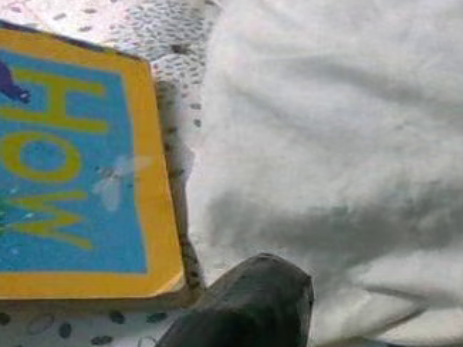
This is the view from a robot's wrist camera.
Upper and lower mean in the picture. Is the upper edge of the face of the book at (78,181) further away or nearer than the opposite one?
Further away.

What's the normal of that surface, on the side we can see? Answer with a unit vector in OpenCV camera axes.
[0.26, -0.61, -0.75]

